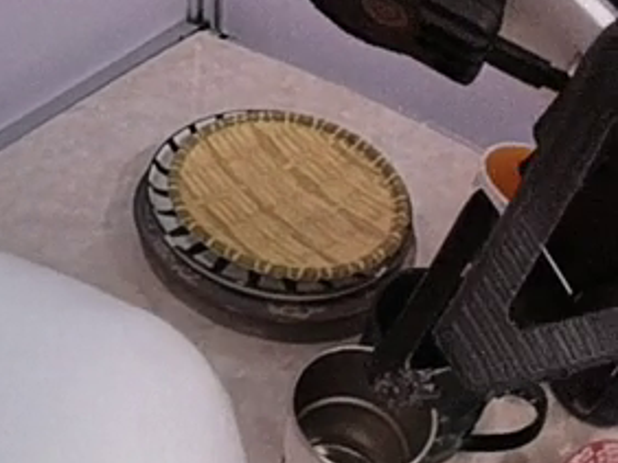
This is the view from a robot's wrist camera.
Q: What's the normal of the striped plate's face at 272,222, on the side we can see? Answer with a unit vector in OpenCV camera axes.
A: [0.13, -0.68, -0.72]
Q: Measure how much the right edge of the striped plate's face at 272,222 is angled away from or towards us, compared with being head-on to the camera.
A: 7 degrees away from us.
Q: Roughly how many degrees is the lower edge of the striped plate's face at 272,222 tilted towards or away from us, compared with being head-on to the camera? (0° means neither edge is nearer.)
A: 44 degrees towards us.
